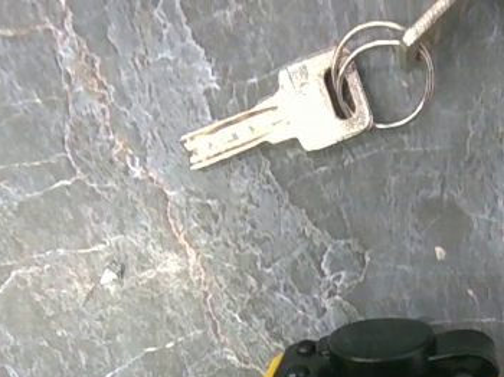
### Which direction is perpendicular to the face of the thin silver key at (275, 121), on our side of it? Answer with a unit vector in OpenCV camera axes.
[-0.28, 0.09, -0.96]

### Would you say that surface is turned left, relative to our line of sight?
Yes

